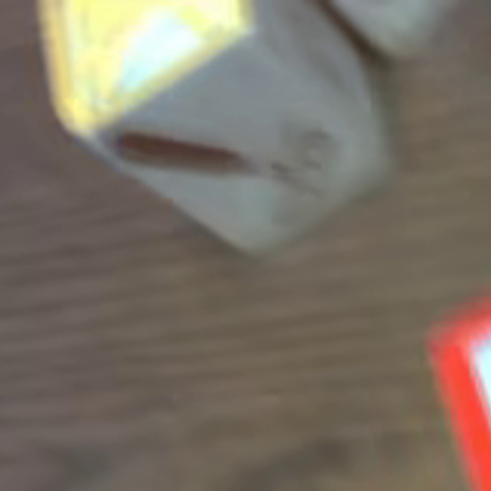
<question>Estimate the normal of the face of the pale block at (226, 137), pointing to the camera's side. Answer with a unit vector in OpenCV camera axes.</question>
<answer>[0.12, 0.70, -0.71]</answer>
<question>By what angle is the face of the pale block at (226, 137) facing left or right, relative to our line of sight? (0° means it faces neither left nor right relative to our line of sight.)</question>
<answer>7° right.</answer>
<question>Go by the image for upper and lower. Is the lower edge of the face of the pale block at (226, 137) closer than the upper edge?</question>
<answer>No.</answer>
